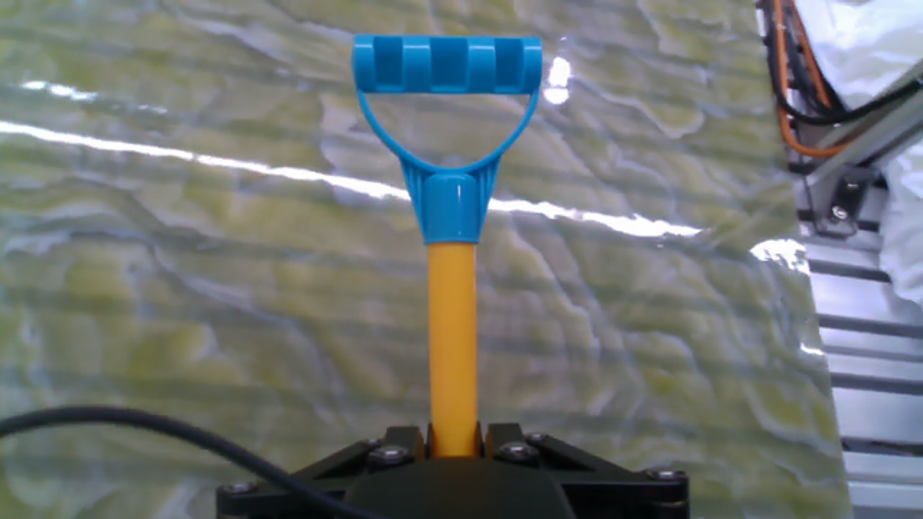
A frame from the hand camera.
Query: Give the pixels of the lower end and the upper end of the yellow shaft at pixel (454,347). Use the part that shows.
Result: (458,456) and (450,243)
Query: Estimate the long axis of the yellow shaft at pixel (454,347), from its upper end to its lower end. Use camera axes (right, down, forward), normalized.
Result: [0.04, 1.00, -0.07]
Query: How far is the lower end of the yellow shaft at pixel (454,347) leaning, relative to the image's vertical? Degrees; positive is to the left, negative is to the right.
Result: -2
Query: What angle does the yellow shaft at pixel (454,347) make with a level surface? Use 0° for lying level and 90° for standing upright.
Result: 18 degrees
